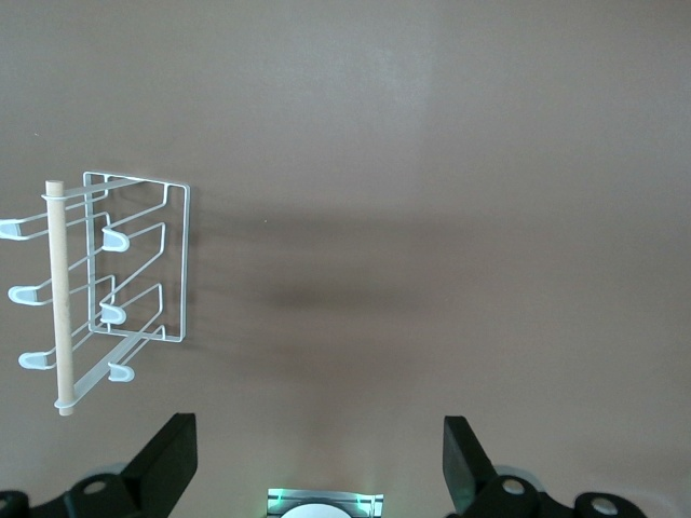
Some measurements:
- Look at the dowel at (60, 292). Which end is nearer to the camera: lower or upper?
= upper
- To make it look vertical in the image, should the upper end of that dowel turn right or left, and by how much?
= turn it 3 deg right
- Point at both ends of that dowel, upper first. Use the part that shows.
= (55, 181) and (66, 404)
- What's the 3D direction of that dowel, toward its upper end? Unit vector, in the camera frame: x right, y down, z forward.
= (0.15, -0.95, -0.28)
